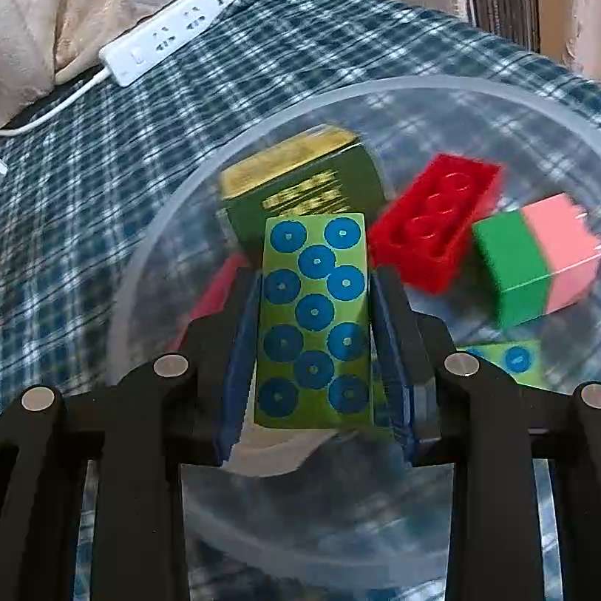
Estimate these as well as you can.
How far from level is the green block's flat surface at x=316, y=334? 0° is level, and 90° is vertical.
23°

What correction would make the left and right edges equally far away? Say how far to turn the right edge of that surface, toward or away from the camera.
turn it 2° away from the camera

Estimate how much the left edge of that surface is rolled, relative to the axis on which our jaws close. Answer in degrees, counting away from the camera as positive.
2

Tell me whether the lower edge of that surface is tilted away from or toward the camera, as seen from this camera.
toward

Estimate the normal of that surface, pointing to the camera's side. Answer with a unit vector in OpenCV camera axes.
x=-0.07, y=-0.23, z=-0.97

